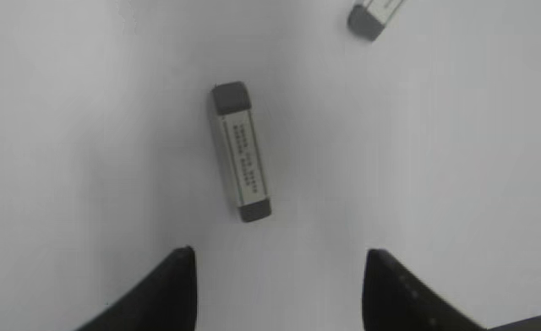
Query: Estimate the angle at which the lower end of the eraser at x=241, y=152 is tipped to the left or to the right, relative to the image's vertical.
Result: right by 12 degrees
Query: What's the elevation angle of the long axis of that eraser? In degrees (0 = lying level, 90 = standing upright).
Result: 1 degree
